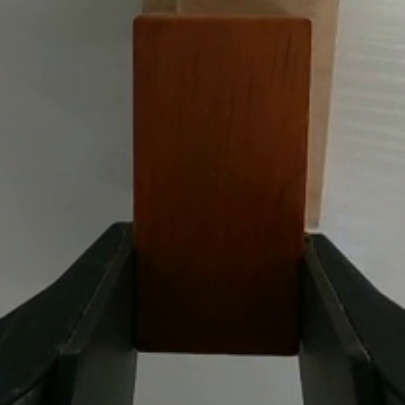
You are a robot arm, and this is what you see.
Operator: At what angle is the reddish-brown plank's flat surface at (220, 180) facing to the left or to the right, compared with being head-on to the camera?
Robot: 3 deg left
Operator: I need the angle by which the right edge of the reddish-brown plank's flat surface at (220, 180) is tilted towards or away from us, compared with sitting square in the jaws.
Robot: 3 deg towards
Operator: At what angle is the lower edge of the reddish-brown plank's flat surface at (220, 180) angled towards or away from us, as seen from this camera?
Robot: 16 deg away
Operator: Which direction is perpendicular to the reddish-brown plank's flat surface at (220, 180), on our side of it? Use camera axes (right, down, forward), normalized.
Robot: (-0.08, 0.30, -0.95)
